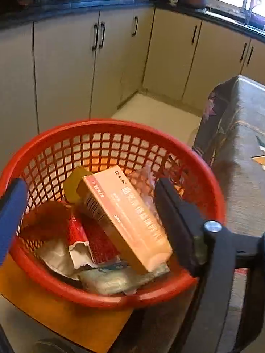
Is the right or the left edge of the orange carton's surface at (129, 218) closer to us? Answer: left
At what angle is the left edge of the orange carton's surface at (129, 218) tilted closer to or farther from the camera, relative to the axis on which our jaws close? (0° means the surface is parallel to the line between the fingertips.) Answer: closer by 22°
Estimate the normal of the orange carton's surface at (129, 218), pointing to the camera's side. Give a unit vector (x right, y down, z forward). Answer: [0.52, -0.50, -0.70]
